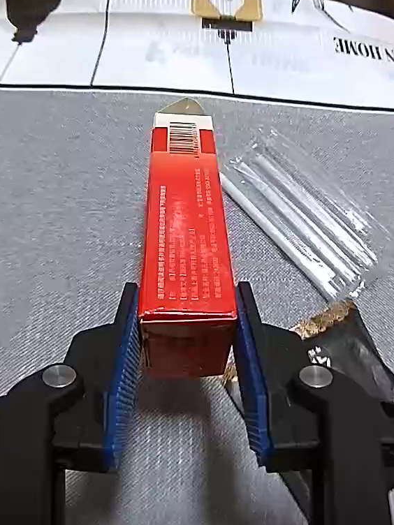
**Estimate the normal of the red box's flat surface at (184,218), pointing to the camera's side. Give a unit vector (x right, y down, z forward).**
x=0.04, y=-0.66, z=-0.75

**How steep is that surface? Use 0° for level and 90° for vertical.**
11°

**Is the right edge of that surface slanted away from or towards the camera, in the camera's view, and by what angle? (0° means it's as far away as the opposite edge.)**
1° away from the camera

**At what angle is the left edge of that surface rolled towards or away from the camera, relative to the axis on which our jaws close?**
1° towards the camera

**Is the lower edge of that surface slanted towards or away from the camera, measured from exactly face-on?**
towards the camera

